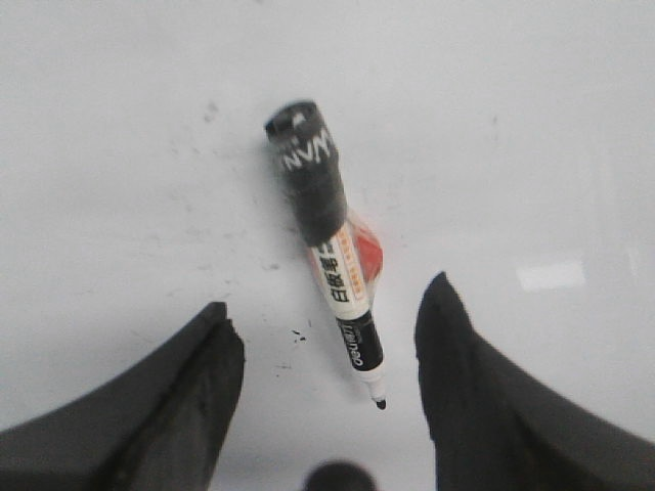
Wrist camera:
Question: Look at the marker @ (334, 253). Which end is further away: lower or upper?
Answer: Lower

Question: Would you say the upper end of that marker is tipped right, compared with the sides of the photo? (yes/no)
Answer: No

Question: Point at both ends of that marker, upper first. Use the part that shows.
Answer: (290, 103) and (381, 409)

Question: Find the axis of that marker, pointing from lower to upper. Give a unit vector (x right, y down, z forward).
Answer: x=-0.24, y=-0.80, z=-0.54

